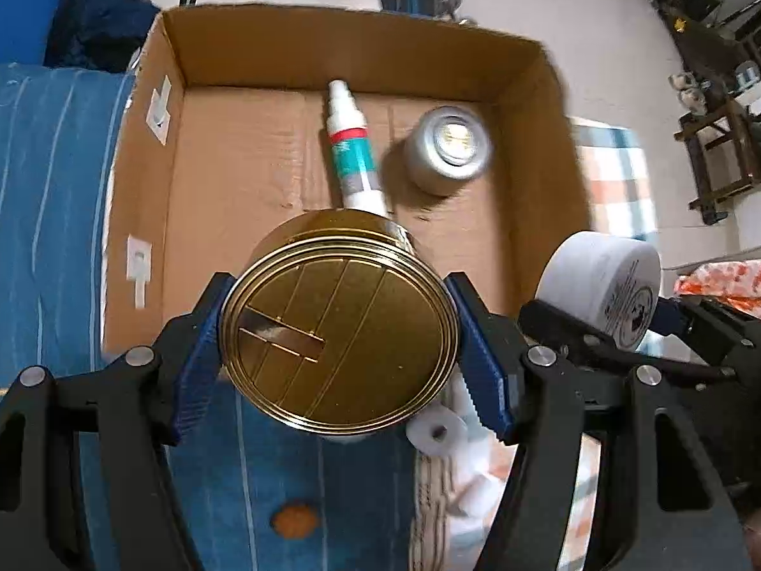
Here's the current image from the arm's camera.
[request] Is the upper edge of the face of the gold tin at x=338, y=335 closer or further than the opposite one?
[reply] closer
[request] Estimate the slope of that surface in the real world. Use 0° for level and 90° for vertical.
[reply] 18 degrees
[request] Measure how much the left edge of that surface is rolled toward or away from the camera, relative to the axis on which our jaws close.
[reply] 1 degree away
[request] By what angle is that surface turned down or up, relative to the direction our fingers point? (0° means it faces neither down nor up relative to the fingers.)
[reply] 17 degrees up
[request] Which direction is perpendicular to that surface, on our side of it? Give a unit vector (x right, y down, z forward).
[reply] (0.10, 0.26, -0.96)
